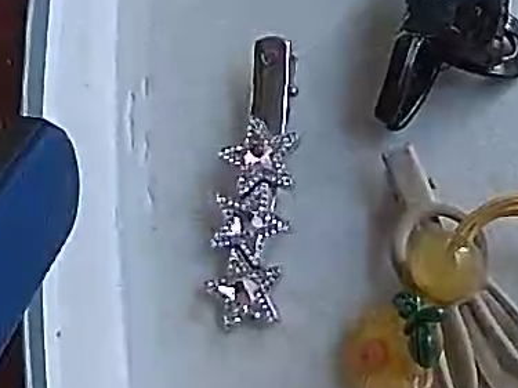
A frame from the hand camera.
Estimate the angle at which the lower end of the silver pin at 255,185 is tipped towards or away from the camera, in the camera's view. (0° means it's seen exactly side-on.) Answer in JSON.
{"direction": "towards", "degrees": 7}
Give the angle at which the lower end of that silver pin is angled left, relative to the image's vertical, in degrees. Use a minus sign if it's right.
11
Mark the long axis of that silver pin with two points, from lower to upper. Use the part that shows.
229,331 and 284,38
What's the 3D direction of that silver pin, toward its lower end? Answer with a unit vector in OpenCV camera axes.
x=-0.19, y=0.97, z=-0.12
